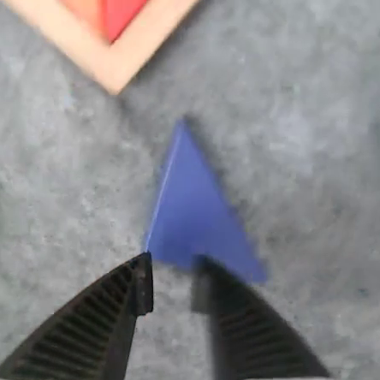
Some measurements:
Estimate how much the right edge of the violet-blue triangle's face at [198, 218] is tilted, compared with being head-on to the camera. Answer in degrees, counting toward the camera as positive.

-6

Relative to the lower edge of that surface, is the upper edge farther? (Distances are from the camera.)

no

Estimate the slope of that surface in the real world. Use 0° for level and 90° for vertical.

3 deg

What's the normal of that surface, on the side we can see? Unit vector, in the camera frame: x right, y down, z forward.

x=0.07, y=0.42, z=-0.91

